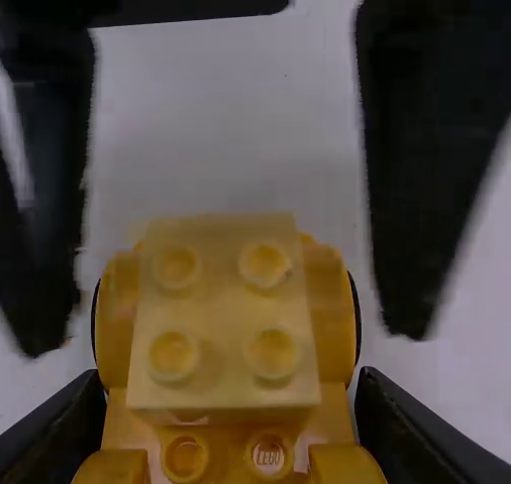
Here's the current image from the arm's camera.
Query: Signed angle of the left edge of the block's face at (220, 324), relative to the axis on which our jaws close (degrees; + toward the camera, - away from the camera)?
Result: -1
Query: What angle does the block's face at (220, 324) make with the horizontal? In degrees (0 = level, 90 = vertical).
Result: 7°
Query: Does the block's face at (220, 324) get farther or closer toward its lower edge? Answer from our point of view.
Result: closer
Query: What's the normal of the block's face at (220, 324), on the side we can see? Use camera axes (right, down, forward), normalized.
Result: [0.02, -0.48, -0.87]
